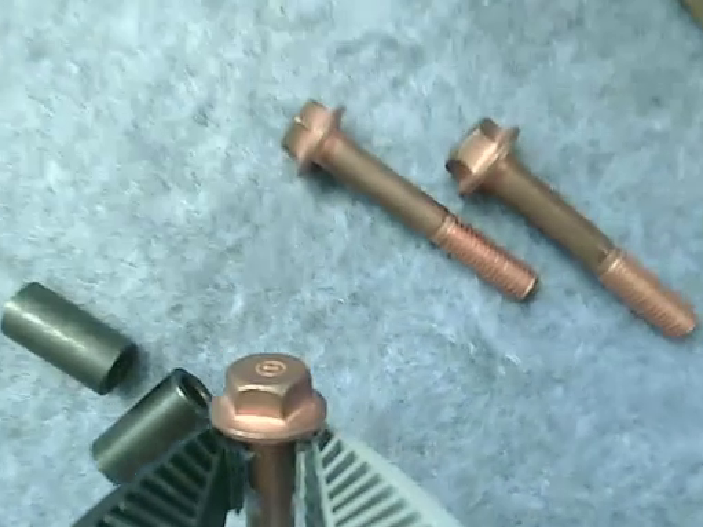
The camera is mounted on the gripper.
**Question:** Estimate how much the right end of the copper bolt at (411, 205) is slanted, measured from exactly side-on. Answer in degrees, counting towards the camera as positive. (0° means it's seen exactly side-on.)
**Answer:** -7

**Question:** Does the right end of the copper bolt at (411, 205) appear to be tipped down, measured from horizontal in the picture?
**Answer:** Yes.

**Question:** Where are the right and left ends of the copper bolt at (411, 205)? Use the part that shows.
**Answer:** (532, 291) and (293, 120)

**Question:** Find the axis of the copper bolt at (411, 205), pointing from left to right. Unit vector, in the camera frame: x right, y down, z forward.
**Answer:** [0.82, 0.57, 0.10]

